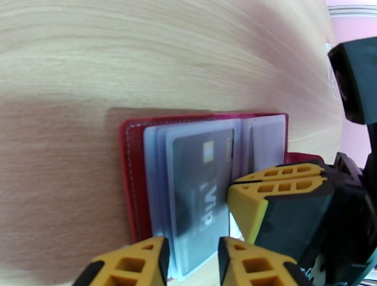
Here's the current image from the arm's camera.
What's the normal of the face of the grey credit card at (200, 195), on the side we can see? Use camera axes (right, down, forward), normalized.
[0.68, 0.09, -0.73]
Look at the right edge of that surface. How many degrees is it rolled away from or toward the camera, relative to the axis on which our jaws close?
away from the camera by 43 degrees
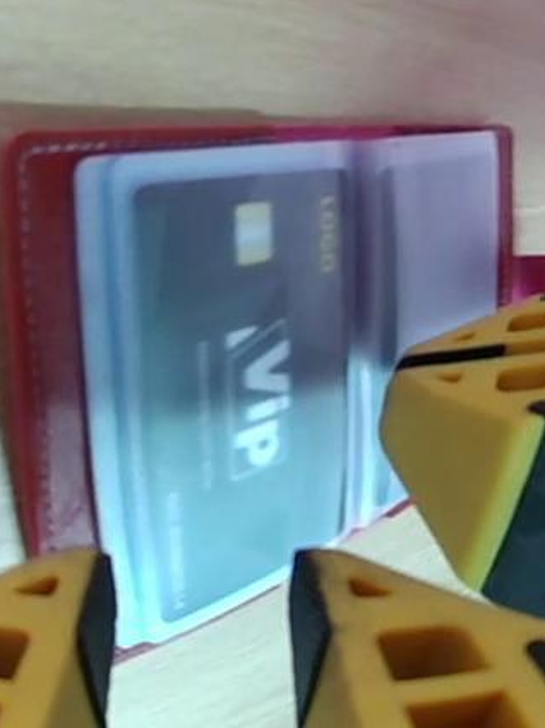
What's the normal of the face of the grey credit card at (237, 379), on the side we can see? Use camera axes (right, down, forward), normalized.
[0.69, 0.22, -0.69]
